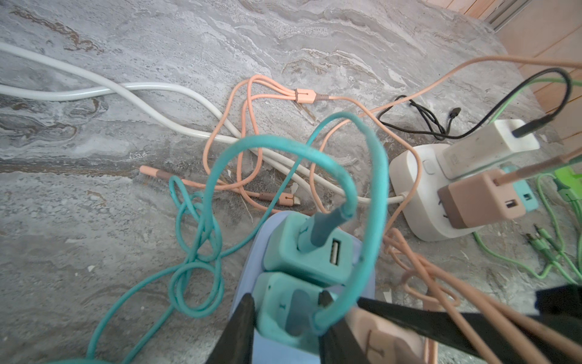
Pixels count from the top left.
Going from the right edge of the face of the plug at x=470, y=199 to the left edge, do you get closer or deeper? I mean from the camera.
Deeper

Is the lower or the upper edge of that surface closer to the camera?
Upper

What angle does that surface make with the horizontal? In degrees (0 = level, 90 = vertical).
85 deg

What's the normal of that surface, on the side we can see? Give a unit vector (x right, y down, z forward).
[-0.84, 0.23, -0.49]

